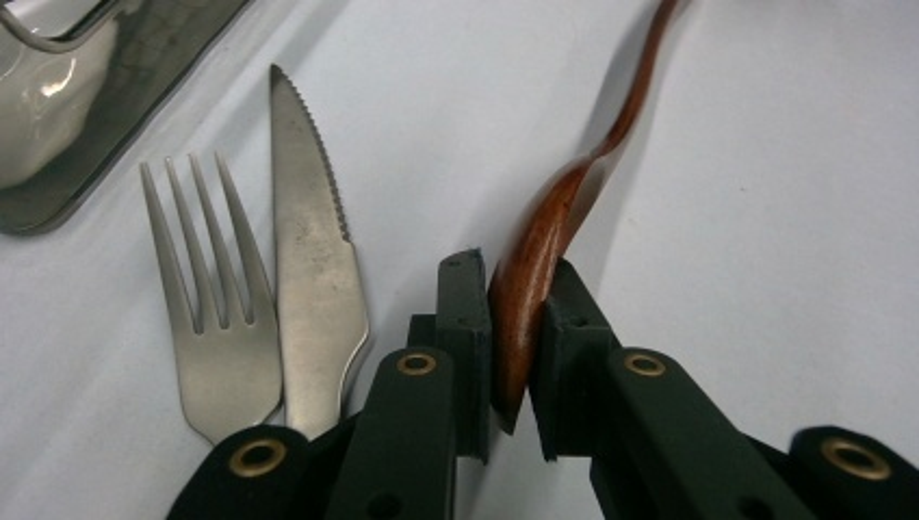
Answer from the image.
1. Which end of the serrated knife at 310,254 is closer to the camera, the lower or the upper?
lower
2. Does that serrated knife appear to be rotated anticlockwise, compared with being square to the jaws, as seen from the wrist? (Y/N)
Y
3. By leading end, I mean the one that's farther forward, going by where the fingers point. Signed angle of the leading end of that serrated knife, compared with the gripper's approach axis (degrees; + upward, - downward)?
48
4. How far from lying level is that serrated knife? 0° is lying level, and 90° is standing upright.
0 degrees
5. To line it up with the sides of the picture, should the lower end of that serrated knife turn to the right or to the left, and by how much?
turn it left by 7 degrees
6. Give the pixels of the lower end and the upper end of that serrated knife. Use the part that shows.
333,434 and 288,68
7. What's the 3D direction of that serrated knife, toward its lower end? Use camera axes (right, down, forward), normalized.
(0.23, 0.89, -0.40)
